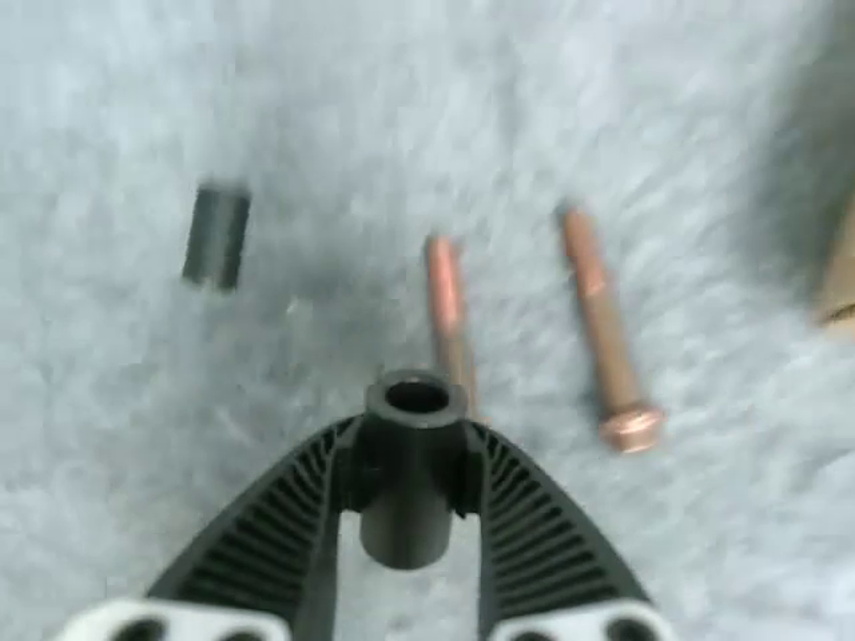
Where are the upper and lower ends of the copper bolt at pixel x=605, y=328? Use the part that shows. x=572, y=209 and x=639, y=450
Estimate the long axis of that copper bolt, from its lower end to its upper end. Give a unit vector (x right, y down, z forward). x=-0.17, y=-0.94, z=0.31
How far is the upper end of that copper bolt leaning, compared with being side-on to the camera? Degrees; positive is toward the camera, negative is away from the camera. -14
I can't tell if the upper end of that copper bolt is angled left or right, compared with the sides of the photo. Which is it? Left
